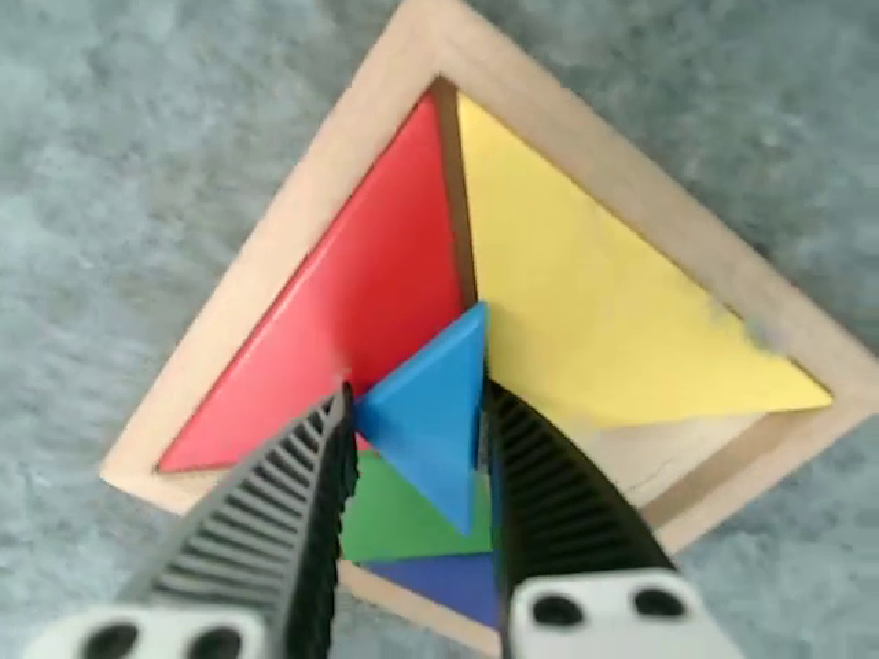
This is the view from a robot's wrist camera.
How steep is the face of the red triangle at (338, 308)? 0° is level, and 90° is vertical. 1°
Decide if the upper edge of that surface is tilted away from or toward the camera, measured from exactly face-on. toward
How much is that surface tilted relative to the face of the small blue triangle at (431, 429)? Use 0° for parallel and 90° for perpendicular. 8°
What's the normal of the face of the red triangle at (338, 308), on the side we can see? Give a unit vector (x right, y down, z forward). (0.03, 0.51, -0.86)
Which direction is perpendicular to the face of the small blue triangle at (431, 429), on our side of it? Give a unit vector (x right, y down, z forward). (-0.11, 0.46, -0.88)
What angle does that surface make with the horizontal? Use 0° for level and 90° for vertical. 8°
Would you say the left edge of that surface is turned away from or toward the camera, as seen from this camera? away
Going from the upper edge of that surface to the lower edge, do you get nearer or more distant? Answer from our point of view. more distant
